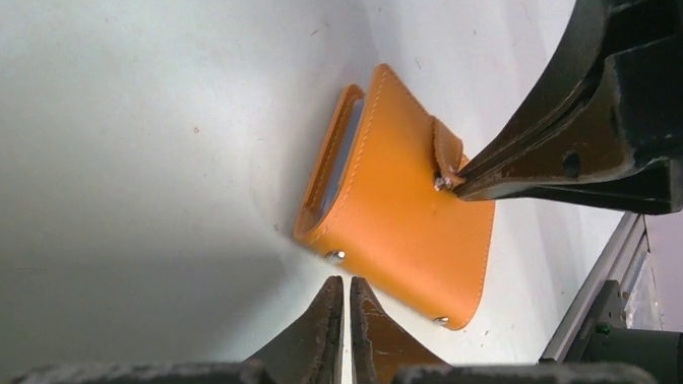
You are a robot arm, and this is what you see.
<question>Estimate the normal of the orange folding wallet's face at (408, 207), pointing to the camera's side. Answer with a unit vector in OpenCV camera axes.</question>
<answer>(0.68, -0.14, -0.73)</answer>
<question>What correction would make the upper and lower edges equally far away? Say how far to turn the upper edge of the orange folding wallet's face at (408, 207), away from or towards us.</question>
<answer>Turn it towards us by 10 degrees</answer>
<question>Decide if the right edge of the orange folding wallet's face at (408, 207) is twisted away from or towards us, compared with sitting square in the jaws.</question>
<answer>Away from us</answer>
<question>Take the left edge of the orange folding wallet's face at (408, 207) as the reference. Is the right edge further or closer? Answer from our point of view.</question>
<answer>Further</answer>
